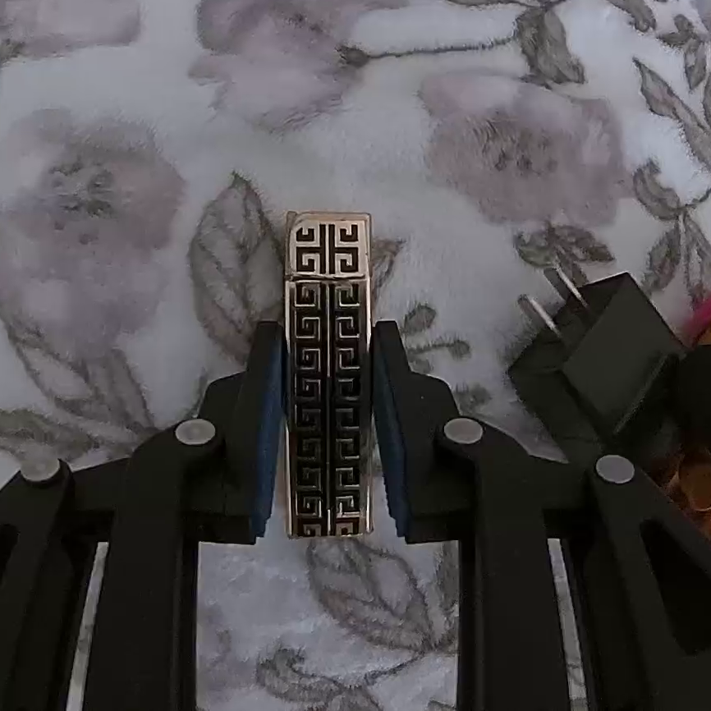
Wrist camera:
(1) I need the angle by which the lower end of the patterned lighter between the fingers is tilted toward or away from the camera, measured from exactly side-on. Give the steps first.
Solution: Ends: lower (x=327, y=536); upper (x=333, y=212)
Axis, upper to lower (right, down, forward): (-0.01, 1.00, 0.09)
Result: 8 deg away
